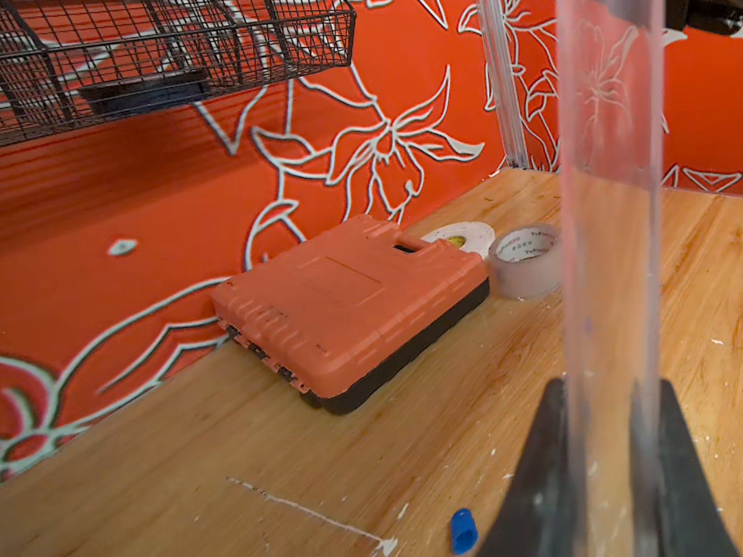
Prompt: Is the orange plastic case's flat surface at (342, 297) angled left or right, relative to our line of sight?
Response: left

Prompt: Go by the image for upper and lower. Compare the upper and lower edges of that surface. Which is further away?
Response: the upper edge

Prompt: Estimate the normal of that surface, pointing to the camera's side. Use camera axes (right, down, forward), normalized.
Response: (-0.30, -0.83, -0.48)

